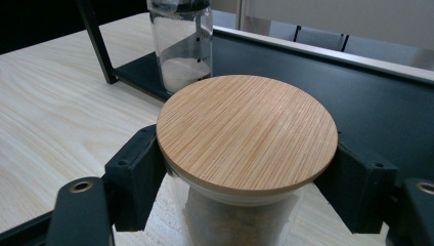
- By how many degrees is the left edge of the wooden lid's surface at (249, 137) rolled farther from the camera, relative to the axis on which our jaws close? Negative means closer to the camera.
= 0
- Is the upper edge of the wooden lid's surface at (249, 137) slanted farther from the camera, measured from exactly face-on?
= yes
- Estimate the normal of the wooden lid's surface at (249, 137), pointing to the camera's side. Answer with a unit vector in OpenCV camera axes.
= (0.00, -0.76, -0.65)
